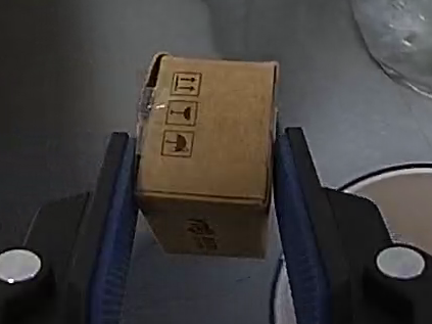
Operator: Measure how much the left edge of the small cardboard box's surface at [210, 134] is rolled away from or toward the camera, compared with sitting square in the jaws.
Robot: 1° away from the camera.
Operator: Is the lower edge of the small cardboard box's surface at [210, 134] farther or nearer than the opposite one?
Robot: Nearer.
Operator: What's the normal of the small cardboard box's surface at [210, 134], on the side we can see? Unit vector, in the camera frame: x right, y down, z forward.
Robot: (0.02, -0.33, -0.94)
